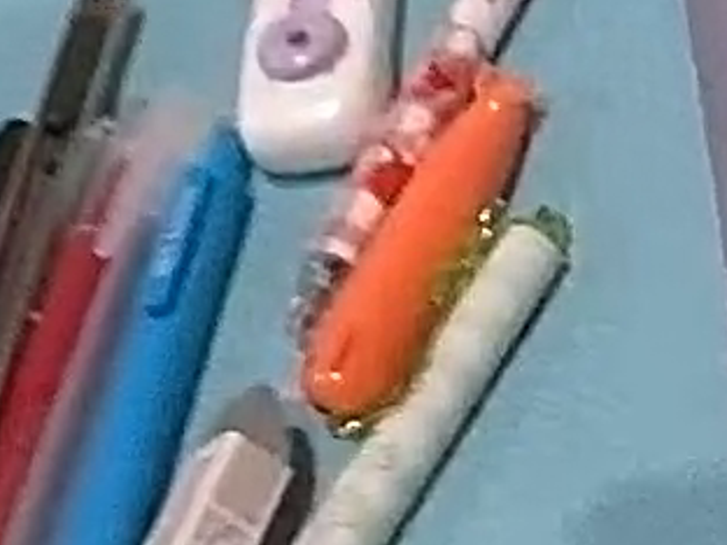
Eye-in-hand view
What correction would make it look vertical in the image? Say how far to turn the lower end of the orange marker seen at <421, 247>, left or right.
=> turn it right by 30 deg
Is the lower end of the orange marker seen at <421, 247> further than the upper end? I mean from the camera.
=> nope
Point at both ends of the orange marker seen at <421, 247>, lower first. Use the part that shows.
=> <323, 418> and <520, 77>
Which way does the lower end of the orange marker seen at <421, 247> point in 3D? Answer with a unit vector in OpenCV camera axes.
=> (-0.46, 0.76, -0.46)
